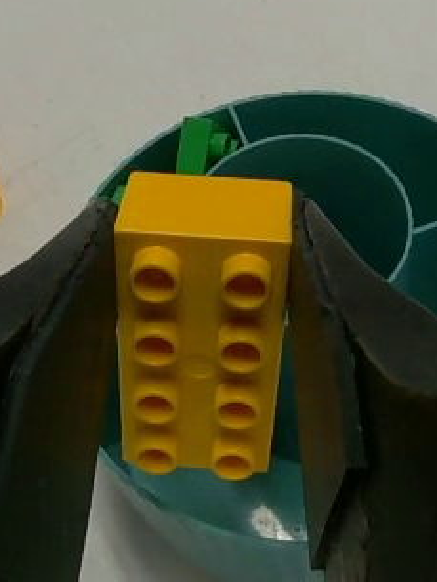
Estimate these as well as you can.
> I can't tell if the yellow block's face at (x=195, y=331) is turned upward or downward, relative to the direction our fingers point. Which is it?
Up.
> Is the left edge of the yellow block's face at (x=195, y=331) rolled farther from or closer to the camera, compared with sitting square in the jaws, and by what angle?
Farther by 2°.
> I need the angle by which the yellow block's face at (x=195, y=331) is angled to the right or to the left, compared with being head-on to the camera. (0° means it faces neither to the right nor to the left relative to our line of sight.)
Left by 6°.
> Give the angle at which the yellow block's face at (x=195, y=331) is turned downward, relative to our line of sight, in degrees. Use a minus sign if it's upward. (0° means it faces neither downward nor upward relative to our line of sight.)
45
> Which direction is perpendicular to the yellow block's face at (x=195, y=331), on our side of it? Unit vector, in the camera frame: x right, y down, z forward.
[-0.05, 0.67, -0.75]
